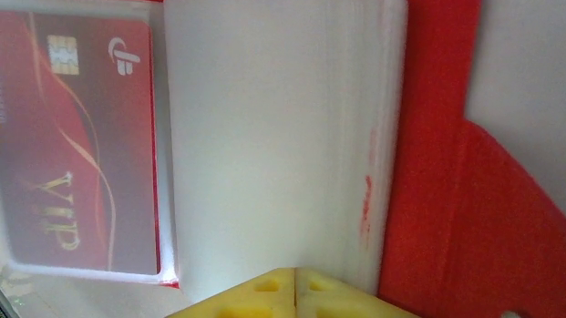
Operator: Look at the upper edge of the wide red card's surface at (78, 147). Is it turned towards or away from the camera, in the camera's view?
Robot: Towards
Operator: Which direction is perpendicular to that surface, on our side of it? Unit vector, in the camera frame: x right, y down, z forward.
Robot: x=-0.04, y=0.25, z=-0.97
